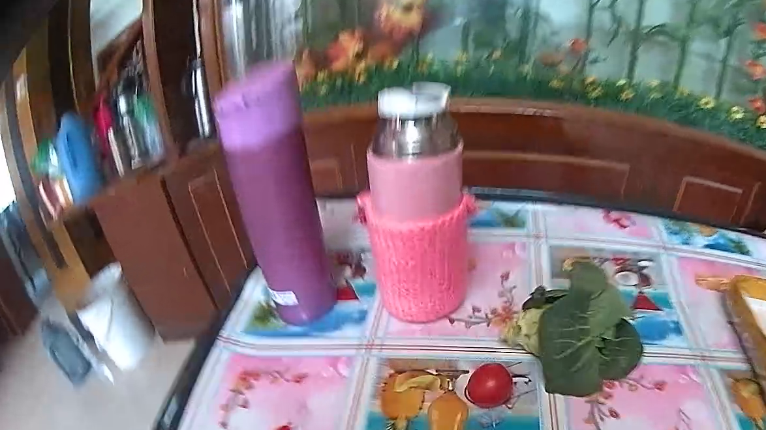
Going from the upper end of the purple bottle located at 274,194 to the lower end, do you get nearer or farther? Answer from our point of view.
Farther.
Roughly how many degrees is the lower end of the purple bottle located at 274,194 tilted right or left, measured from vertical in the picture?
12° right.
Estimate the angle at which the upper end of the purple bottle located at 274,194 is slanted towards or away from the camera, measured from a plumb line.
0°.
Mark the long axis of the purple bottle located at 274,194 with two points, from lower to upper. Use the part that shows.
309,321 and 255,66
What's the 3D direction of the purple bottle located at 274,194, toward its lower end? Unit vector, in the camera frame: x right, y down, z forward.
x=0.10, y=0.88, z=0.46
